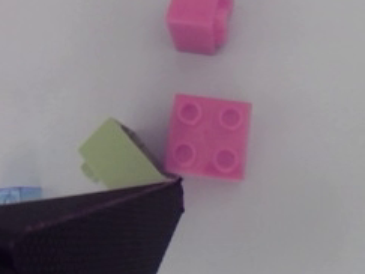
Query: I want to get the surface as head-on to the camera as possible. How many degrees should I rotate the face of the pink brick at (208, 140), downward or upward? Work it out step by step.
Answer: Normal (right, down, forward): [-0.14, -0.15, -0.98]
Result: turn it 8 degrees down
